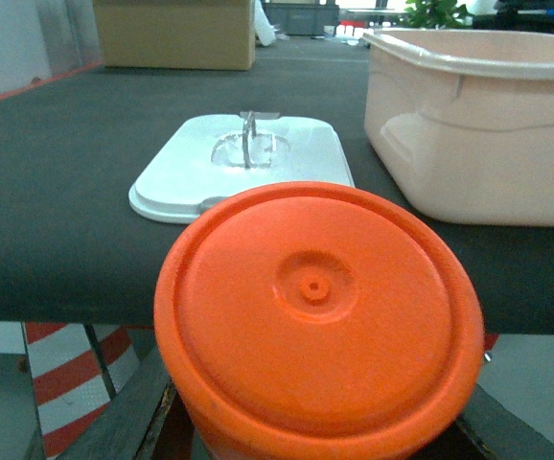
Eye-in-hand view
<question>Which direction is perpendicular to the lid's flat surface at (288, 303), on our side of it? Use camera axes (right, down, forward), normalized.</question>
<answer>x=0.06, y=-0.36, z=-0.93</answer>
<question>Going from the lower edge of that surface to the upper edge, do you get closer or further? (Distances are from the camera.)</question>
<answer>further</answer>
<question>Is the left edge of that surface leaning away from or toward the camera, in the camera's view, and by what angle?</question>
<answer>5° toward</answer>
